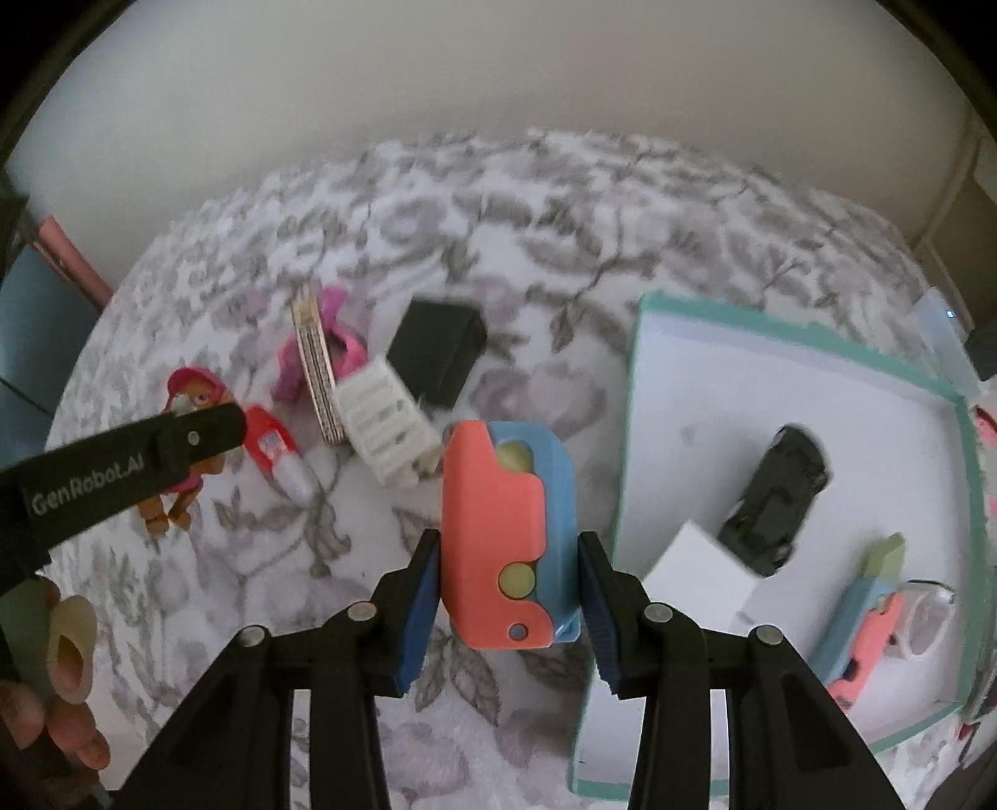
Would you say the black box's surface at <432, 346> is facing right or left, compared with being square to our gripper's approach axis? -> left
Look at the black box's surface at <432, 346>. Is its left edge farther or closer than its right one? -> farther
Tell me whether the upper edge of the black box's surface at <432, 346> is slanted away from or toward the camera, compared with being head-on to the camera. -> away
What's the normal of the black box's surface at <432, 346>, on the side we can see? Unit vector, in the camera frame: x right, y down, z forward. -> [-0.15, -0.36, -0.92]
